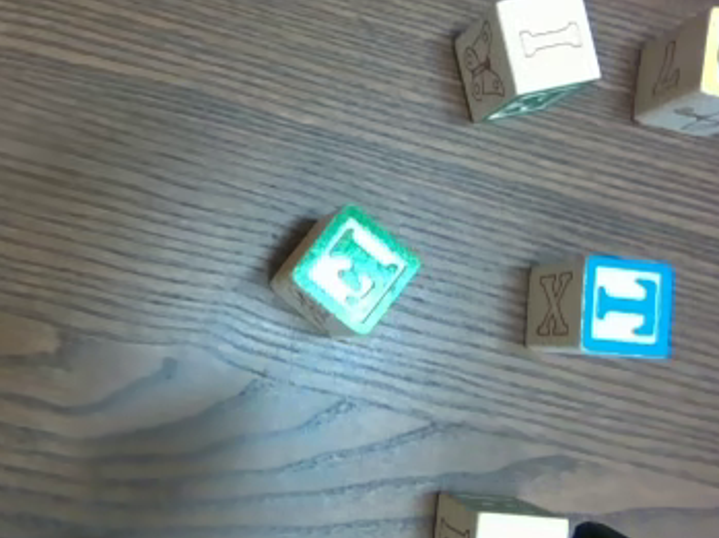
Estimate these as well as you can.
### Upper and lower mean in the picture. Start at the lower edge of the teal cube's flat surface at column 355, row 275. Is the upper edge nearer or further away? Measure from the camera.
further away

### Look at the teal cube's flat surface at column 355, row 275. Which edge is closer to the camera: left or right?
the left edge

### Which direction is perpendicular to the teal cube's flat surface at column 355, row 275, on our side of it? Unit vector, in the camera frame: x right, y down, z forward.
[0.28, -0.16, -0.95]

